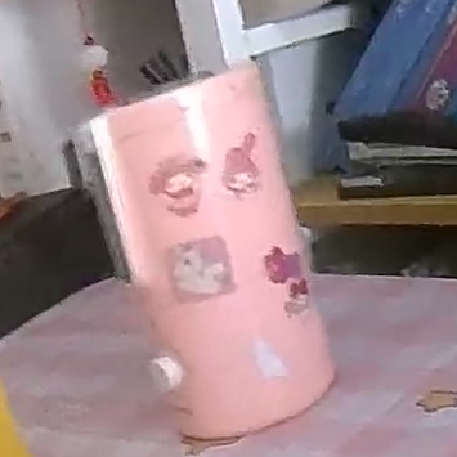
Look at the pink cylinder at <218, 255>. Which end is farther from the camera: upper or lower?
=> the lower end
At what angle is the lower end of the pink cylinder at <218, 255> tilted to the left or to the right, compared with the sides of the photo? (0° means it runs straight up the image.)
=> 16 deg to the right
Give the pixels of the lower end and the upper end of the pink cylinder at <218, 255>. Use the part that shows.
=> <271, 424> and <172, 86>
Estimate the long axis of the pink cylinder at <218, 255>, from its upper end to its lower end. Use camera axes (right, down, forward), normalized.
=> (0.30, 0.93, 0.20)
